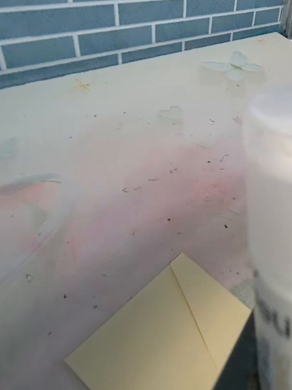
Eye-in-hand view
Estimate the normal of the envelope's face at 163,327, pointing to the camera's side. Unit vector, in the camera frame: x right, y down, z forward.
[-0.07, -0.67, -0.74]
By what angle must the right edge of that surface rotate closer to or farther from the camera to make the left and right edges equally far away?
turn it farther from the camera by 4°
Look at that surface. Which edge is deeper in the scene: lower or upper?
the upper edge
